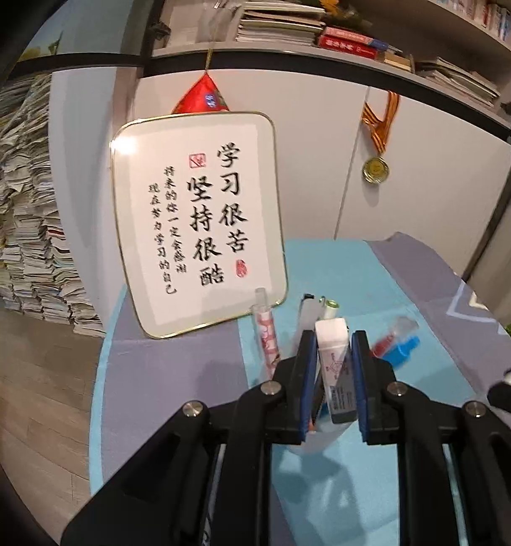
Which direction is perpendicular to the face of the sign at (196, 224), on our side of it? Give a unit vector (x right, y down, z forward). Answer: (0.32, 0.19, -0.93)
